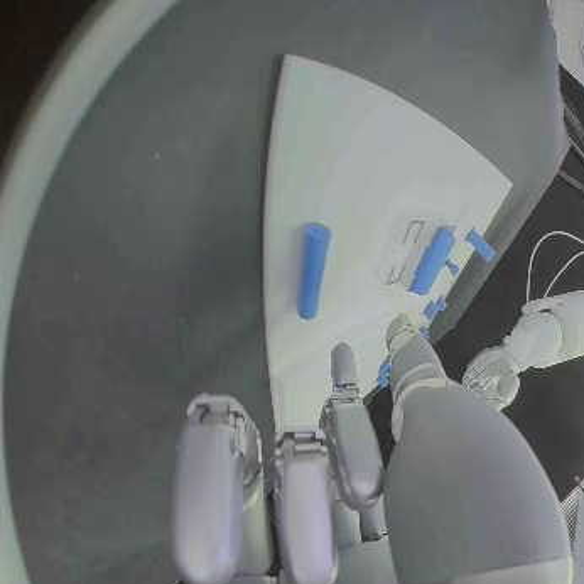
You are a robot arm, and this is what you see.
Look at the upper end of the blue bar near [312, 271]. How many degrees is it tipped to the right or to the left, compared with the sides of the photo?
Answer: 8 degrees right
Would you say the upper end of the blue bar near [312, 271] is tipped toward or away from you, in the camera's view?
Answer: toward
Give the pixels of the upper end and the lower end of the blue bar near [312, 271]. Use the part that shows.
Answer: [319, 223] and [306, 318]
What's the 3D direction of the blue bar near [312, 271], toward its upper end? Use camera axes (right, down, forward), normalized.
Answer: x=0.06, y=-0.80, z=-0.60
